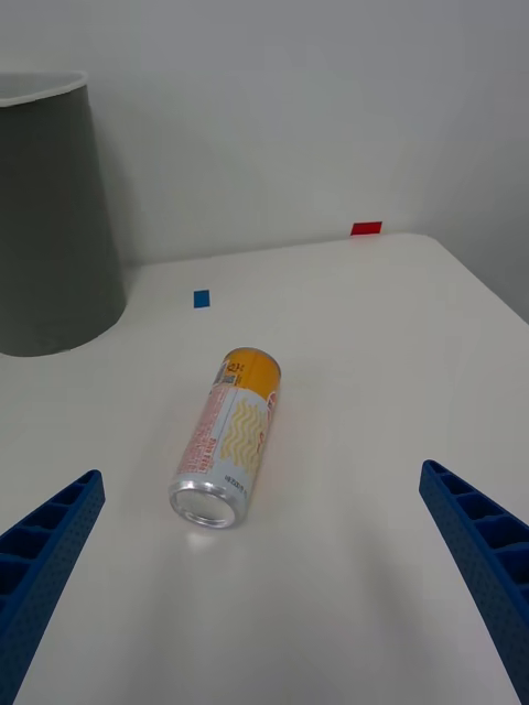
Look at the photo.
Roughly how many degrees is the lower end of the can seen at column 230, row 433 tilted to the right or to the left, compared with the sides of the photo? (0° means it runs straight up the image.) 17 degrees left.
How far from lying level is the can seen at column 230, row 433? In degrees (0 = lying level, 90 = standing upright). 3 degrees.
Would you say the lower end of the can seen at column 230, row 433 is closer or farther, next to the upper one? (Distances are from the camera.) Closer.
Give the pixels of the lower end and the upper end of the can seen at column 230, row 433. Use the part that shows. column 202, row 525 and column 255, row 348
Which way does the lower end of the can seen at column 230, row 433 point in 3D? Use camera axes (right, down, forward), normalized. (-0.19, 0.67, -0.72)
